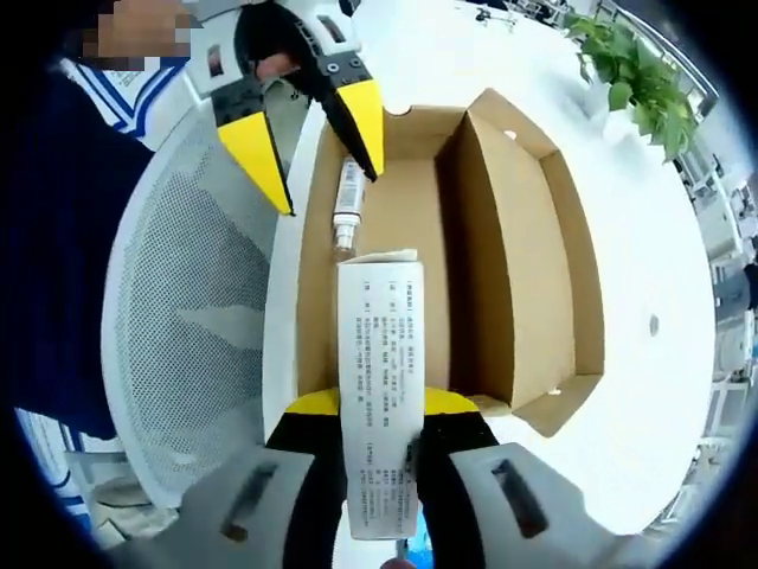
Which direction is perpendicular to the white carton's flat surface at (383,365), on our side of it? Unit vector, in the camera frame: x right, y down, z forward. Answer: [0.02, -0.16, -0.99]
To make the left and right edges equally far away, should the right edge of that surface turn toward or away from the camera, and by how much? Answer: Turn it 2° toward the camera.
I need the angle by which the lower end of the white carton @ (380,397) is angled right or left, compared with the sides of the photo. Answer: 0°.
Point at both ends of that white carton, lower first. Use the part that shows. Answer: (378,539) and (381,250)
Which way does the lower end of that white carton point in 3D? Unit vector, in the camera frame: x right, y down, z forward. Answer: [-0.01, 0.99, -0.17]
